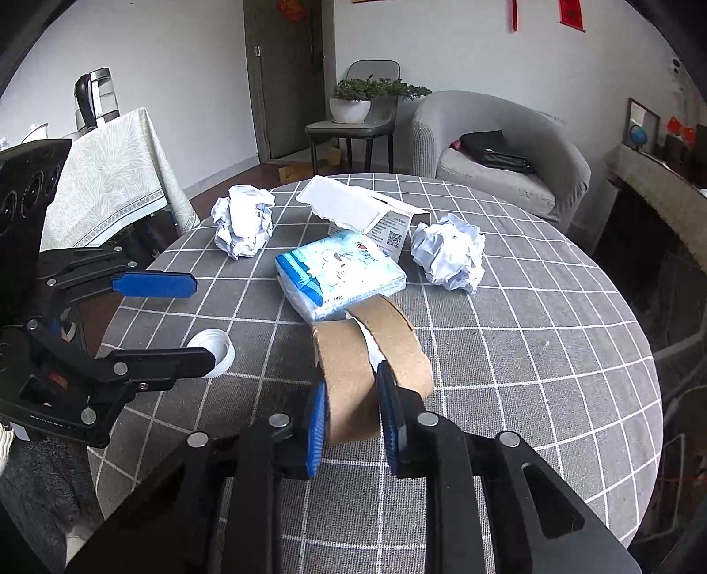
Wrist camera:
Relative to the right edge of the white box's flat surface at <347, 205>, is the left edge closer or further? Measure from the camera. further
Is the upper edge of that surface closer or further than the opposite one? further
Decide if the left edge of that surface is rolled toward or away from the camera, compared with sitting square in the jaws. away
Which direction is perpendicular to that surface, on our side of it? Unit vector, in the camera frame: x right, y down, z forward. x=-0.34, y=-0.36, z=-0.87
